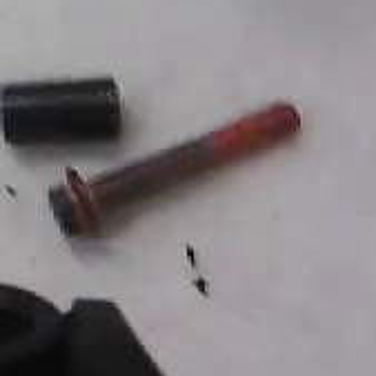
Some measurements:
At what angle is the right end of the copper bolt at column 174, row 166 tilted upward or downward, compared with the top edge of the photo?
upward by 22 degrees
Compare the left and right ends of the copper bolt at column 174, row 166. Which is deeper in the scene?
the right end
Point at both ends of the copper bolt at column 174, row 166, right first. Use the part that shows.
column 299, row 115 and column 54, row 214
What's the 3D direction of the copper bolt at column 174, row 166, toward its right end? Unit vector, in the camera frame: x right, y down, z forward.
[0.90, -0.38, 0.21]
